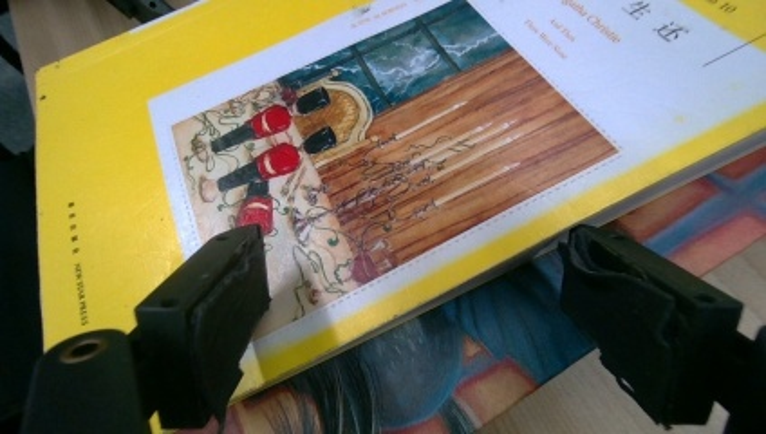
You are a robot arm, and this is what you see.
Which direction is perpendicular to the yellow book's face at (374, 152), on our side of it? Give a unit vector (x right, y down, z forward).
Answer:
(-0.10, -0.43, -0.90)
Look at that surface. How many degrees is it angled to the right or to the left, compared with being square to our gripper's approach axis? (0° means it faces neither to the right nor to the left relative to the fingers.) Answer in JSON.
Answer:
{"direction": "left", "degrees": 9}
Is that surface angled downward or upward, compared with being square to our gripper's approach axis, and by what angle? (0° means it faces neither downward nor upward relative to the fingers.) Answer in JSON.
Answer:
{"direction": "up", "degrees": 43}
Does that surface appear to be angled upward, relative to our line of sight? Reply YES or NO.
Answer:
YES
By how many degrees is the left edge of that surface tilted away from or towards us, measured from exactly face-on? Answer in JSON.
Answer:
{"direction": "away", "degrees": 8}
